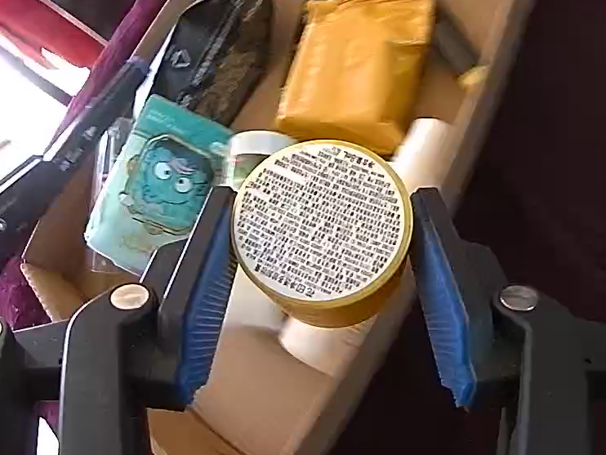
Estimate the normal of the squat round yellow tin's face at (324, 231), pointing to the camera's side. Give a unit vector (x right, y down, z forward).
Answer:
(-0.09, -0.41, -0.91)
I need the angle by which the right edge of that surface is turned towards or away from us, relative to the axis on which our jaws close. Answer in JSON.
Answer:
{"direction": "towards", "degrees": 4}
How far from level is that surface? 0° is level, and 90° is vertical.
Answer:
26 deg.
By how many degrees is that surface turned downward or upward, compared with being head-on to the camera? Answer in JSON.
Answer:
{"direction": "up", "degrees": 24}
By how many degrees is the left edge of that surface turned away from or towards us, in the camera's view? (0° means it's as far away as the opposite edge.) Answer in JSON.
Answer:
{"direction": "away", "degrees": 3}
